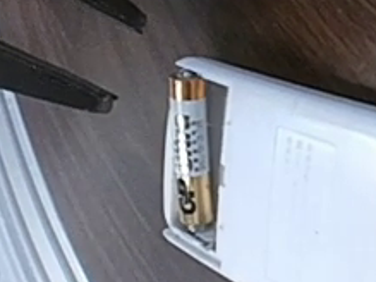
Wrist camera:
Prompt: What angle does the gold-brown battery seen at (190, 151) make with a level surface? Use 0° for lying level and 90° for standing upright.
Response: 4°

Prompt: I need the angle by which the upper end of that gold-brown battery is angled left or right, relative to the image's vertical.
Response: 3° left

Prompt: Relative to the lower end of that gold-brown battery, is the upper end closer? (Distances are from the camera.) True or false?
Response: true

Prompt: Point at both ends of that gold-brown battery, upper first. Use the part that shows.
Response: (188, 71) and (197, 231)

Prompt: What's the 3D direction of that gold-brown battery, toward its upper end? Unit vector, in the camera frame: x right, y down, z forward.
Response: x=-0.03, y=-0.99, z=-0.17

